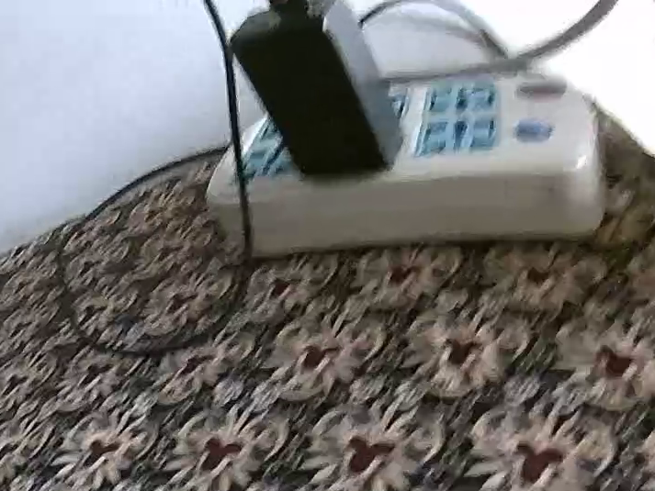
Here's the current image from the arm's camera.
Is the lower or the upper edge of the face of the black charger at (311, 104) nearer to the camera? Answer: upper
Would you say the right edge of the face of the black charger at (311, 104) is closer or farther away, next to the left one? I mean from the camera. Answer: closer
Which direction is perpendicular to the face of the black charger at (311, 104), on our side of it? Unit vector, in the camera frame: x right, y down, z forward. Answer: x=-0.21, y=0.61, z=-0.76
